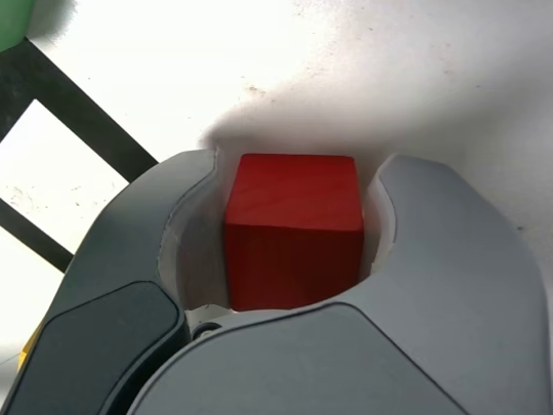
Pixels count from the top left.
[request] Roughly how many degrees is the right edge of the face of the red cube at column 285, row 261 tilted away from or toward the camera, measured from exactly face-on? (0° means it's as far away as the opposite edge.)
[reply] 8° toward the camera
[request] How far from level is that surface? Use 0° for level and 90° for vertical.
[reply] 4°
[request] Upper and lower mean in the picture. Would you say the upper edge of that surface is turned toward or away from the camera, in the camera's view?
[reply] Toward the camera
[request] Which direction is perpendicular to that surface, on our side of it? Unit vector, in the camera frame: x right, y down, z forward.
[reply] [-0.11, 0.55, -0.83]
